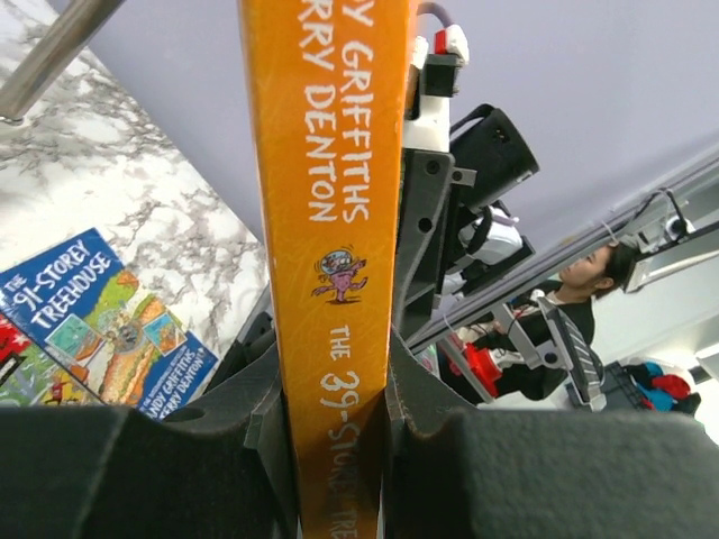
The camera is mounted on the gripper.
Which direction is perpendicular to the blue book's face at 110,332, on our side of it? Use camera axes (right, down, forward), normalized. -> [0.79, -0.50, -0.35]
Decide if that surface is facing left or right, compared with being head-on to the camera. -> right
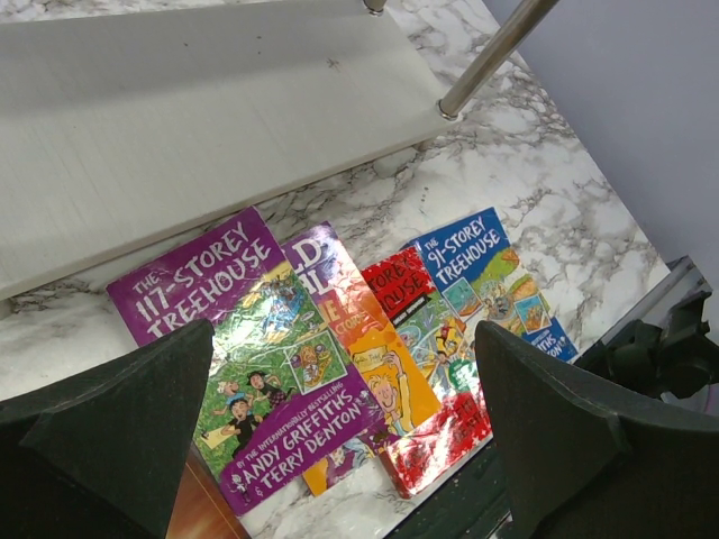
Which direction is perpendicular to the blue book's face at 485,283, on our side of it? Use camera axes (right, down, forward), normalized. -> [0.37, -0.35, -0.86]
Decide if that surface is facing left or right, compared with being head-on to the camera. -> right
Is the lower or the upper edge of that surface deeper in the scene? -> the upper edge
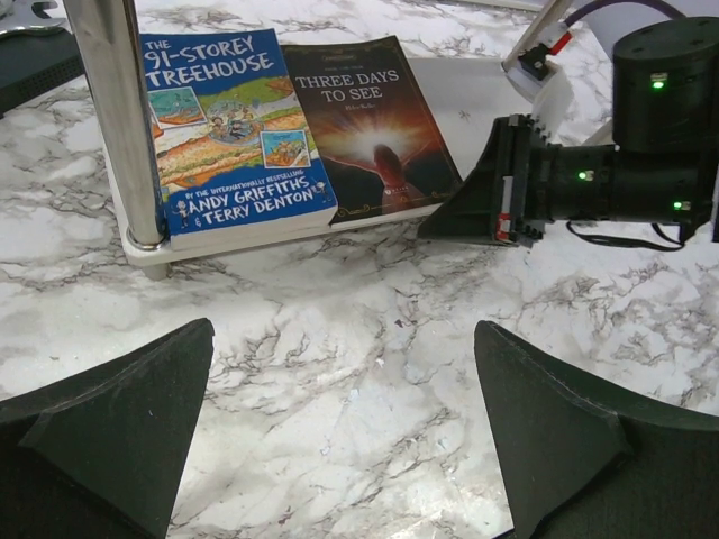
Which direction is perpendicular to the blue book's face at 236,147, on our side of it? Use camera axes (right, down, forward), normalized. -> [0.28, -0.40, -0.88]
